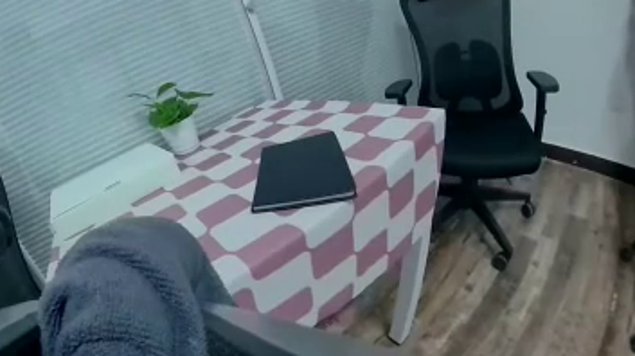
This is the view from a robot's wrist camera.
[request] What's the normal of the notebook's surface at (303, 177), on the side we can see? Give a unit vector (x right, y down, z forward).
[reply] x=-0.16, y=-0.84, z=-0.52
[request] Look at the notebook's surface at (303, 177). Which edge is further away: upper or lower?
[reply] Upper.
